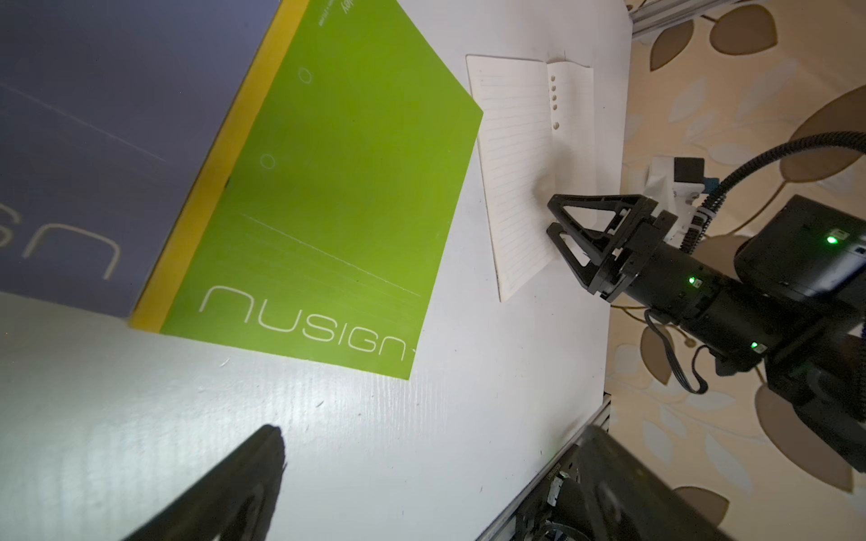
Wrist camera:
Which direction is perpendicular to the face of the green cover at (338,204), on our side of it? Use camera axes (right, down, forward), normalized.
(0.71, 0.08, -0.70)

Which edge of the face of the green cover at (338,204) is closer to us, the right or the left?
the left edge

